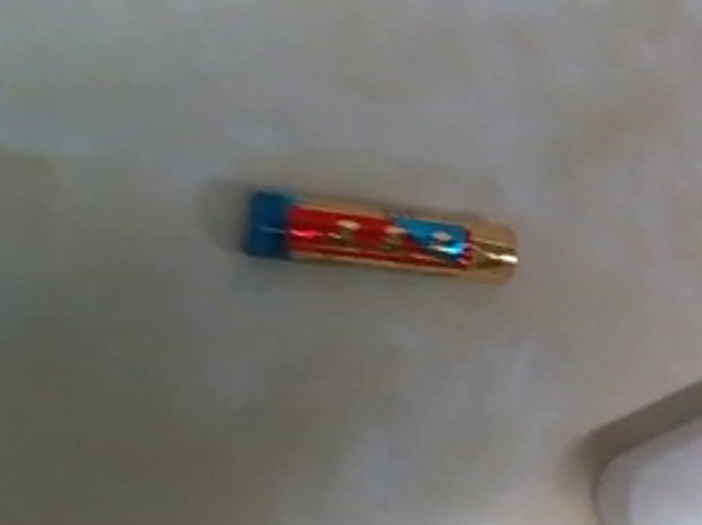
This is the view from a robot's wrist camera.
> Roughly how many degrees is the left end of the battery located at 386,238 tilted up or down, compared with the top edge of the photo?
7 degrees up.
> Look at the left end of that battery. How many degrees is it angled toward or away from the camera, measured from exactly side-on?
15 degrees toward.
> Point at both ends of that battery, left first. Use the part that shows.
247,222 and 517,253
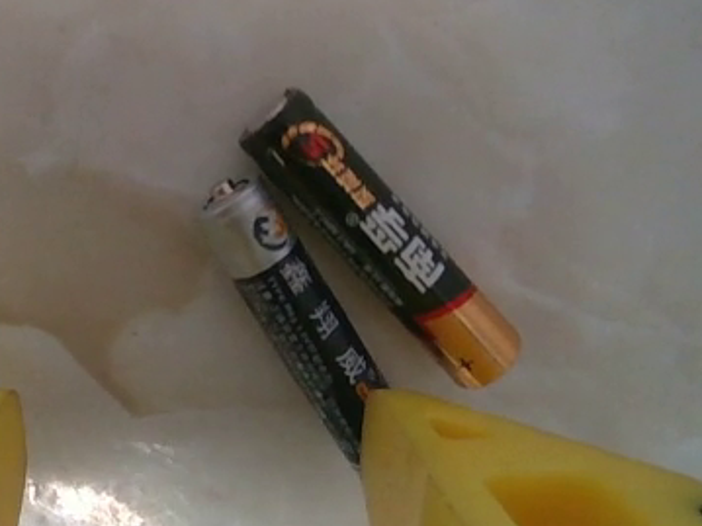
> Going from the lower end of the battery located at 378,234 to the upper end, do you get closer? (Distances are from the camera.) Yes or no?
Yes.
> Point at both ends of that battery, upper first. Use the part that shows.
266,108 and 502,374
